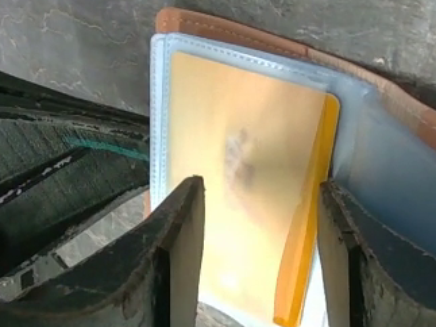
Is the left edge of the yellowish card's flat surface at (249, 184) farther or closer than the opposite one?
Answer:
farther
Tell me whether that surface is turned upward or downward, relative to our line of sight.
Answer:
down
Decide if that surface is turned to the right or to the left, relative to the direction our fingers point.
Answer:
left
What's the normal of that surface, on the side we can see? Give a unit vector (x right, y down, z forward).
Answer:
(-0.58, 0.34, -0.74)
